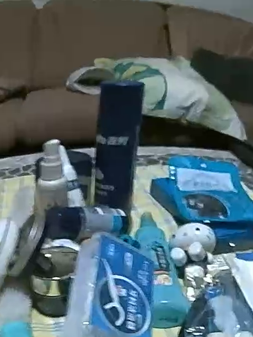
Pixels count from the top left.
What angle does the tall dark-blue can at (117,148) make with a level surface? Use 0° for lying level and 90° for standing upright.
88 degrees
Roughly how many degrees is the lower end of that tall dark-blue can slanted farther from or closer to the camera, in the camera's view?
farther by 16 degrees
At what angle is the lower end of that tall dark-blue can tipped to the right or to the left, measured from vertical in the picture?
left by 7 degrees
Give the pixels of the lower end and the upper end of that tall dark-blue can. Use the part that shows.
(110,216) and (126,80)
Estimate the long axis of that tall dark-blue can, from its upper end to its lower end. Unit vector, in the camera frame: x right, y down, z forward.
(-0.09, 0.94, 0.32)
